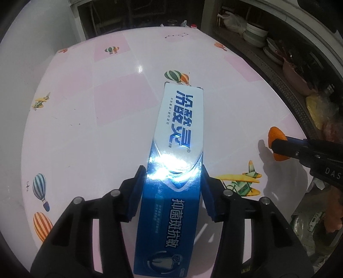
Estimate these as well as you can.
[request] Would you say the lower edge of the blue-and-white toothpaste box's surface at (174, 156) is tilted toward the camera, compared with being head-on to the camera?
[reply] yes
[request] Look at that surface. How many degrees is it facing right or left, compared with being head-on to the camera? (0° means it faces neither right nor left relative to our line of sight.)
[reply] 6° right
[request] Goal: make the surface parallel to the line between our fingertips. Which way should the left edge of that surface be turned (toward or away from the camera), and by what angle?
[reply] turn it 4° away from the camera
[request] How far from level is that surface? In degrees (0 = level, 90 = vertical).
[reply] 2°
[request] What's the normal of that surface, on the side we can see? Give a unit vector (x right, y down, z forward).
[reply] x=0.08, y=-0.41, z=-0.91
